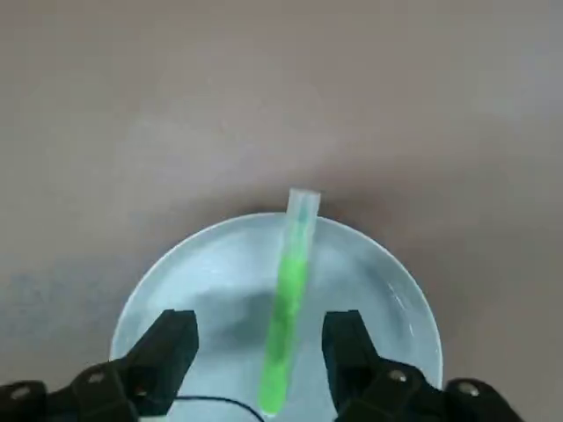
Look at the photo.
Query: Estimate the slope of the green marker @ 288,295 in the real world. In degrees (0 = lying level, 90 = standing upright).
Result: 4°.
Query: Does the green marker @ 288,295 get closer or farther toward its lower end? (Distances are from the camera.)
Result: Farther.
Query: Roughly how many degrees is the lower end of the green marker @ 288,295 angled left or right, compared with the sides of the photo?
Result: Left by 11°.
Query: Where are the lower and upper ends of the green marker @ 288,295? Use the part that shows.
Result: 265,414 and 308,191
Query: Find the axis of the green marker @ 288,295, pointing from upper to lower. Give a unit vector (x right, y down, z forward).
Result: [-0.18, 0.98, 0.12]
